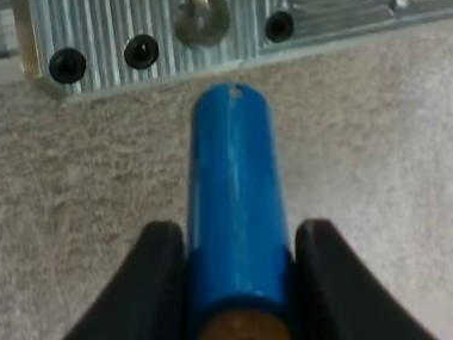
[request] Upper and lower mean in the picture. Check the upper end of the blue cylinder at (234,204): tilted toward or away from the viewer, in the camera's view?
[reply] Away.
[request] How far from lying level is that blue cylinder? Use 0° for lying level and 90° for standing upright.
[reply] 64°.
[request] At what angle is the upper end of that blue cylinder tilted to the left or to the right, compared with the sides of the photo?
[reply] Left by 4°.
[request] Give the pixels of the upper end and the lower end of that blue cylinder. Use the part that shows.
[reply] (225,85) and (244,333)
